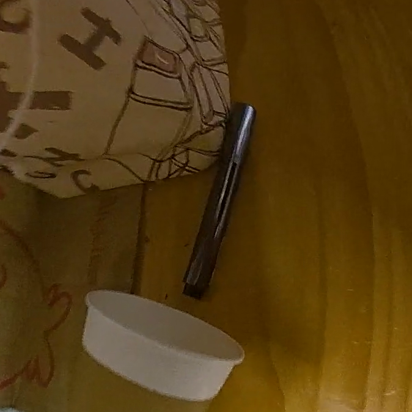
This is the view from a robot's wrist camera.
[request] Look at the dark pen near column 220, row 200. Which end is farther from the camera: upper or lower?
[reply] upper
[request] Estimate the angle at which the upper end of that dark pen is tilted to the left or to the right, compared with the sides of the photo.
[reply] 16° right
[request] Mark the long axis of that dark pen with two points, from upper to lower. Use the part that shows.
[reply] column 245, row 103 and column 190, row 296
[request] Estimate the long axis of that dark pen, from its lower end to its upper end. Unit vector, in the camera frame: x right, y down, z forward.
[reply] (0.30, -0.92, 0.25)
